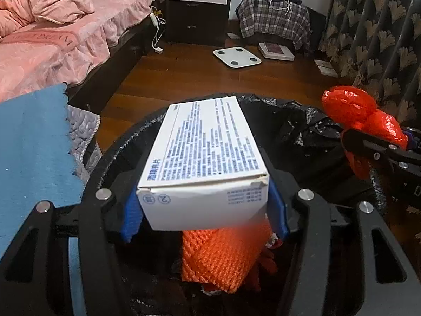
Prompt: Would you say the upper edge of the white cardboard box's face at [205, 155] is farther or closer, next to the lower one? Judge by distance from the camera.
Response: Farther.

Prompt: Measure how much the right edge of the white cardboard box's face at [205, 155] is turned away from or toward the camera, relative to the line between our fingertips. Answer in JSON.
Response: {"direction": "toward", "degrees": 6}

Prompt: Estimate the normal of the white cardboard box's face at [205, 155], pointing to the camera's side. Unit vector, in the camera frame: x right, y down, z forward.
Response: [-0.08, -0.79, -0.61]

